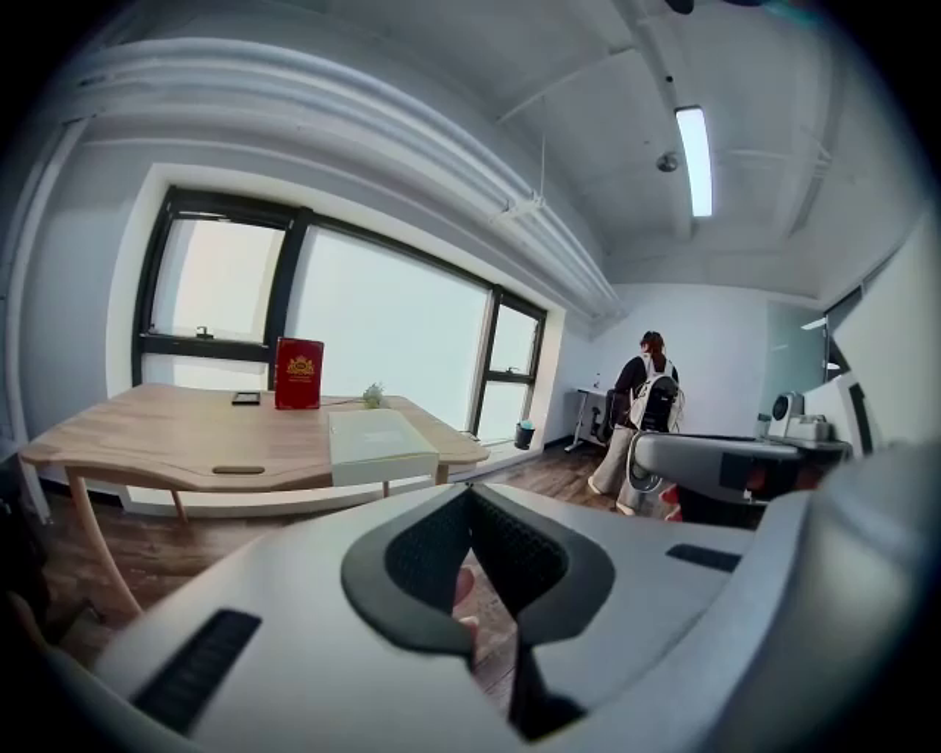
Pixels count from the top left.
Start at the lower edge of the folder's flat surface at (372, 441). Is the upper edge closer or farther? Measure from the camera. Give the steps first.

Normal (right, down, forward): [0.17, -0.98, -0.14]
Result: Farther

